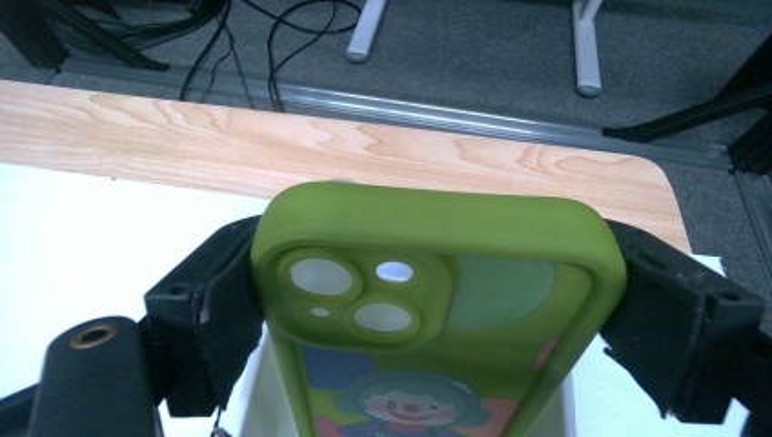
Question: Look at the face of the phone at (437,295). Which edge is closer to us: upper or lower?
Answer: Upper

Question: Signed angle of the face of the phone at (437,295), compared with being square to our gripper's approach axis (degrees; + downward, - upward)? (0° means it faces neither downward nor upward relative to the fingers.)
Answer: 19

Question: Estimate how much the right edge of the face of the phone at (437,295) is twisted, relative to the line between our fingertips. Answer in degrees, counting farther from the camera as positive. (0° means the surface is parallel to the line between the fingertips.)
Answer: -3

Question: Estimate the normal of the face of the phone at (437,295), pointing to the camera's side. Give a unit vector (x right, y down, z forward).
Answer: [-0.05, 0.61, -0.79]

